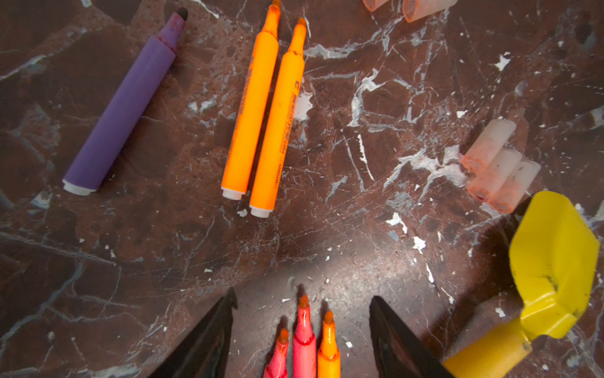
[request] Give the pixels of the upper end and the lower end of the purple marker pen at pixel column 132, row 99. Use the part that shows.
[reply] column 186, row 9 and column 74, row 193
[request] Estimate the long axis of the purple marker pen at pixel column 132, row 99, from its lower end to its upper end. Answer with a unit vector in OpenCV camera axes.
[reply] x=0.50, y=-0.86, z=0.05
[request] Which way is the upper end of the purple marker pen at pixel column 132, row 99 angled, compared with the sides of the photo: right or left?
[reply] right
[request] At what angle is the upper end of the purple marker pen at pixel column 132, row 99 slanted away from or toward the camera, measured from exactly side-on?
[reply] 0 deg
